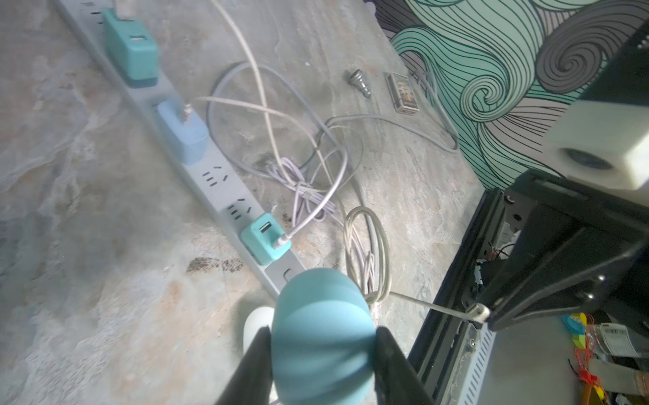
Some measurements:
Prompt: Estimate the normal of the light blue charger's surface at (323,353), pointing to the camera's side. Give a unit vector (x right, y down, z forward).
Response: [0.16, 0.05, -0.99]

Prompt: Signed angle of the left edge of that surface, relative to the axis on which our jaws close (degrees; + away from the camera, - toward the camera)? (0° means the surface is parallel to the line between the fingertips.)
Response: -8

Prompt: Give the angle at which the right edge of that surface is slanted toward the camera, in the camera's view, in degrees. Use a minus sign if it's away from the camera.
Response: -11

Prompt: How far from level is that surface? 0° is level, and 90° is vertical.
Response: 30°

